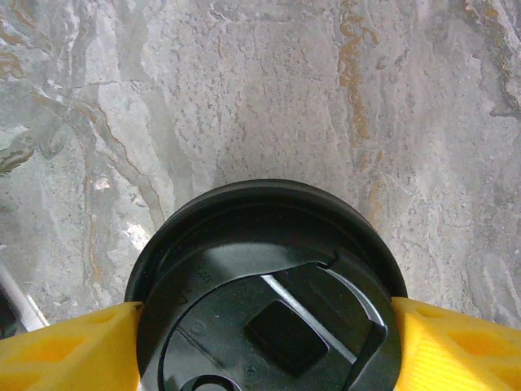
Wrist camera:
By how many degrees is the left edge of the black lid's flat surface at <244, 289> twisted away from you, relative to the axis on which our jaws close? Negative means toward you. 2
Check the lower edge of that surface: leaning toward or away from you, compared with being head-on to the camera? away
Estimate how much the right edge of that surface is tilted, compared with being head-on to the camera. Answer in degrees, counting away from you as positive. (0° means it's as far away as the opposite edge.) -6
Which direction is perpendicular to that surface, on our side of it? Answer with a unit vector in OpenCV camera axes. [-0.04, 0.16, -0.99]
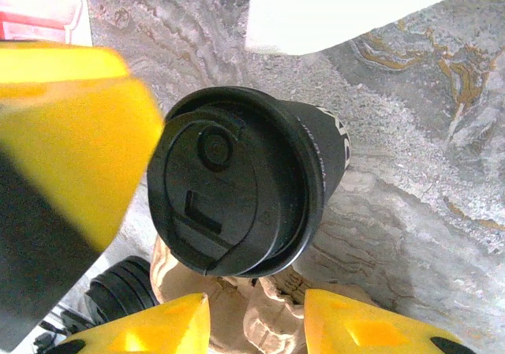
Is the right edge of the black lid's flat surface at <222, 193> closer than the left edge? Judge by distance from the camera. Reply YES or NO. YES
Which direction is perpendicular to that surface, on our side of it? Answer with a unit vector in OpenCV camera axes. [-0.52, 0.21, -0.83]
